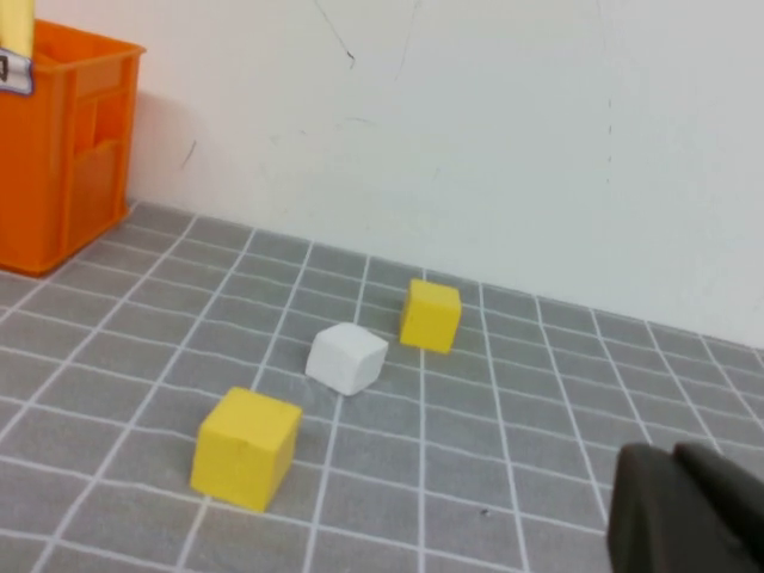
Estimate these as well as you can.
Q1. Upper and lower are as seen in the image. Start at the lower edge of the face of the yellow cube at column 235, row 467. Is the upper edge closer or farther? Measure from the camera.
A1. closer

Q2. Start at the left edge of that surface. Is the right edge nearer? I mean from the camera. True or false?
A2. true

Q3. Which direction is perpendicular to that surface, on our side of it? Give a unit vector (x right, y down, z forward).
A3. (-0.22, 0.38, -0.90)

